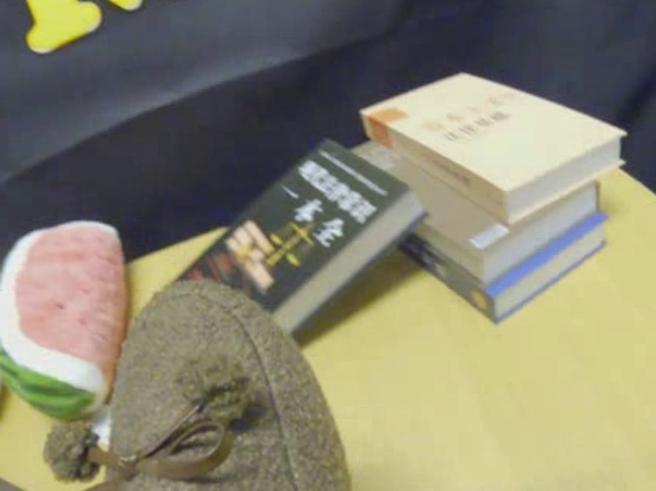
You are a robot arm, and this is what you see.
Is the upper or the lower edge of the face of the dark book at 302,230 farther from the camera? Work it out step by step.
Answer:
Normal (right, down, forward): [-0.53, -0.51, -0.67]
Result: upper
